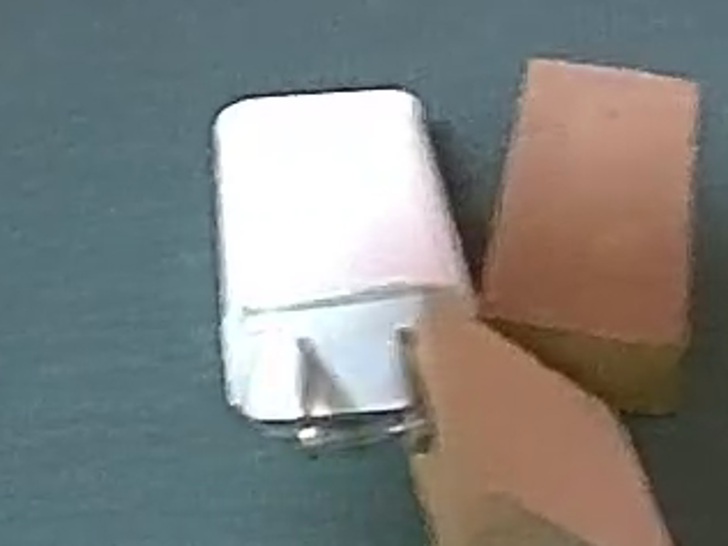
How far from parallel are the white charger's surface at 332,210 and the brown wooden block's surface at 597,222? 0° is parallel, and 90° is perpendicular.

1 degree

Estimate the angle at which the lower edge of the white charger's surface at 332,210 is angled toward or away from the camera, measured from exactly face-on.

49 degrees toward

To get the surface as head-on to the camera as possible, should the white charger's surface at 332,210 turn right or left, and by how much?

0 degrees

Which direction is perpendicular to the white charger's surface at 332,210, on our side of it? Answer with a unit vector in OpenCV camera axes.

[0.02, -0.73, -0.69]

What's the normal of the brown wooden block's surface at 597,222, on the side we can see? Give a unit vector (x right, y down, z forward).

[0.03, -0.72, -0.69]

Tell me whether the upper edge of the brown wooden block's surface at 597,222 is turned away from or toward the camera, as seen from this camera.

away

